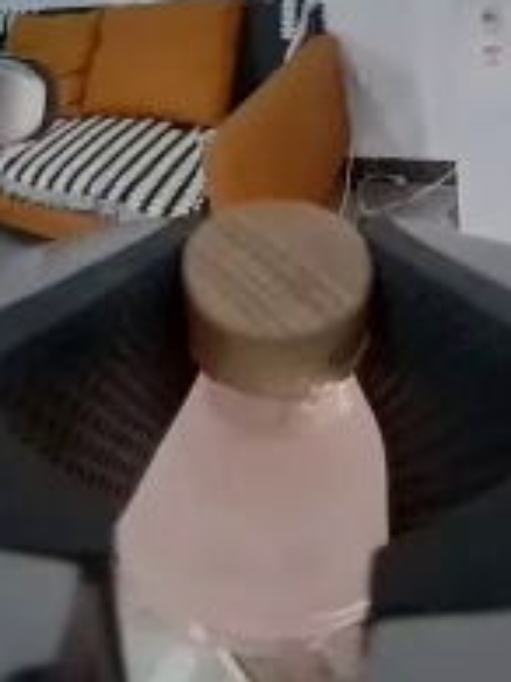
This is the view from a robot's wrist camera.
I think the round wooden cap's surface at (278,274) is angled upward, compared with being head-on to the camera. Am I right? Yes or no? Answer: Yes.
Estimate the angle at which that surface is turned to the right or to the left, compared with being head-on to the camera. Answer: 0 degrees.
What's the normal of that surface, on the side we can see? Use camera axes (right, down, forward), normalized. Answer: (-0.04, -0.26, -0.97)
